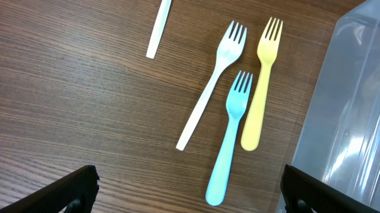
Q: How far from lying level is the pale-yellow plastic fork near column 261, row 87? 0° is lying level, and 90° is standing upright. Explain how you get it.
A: Ends: upper column 275, row 18; lower column 248, row 150
Axis, lower to upper (right, down, forward): x=0.21, y=-0.98, z=0.04
Up: x=0.11, y=-0.02, z=-0.99
Result: 0°
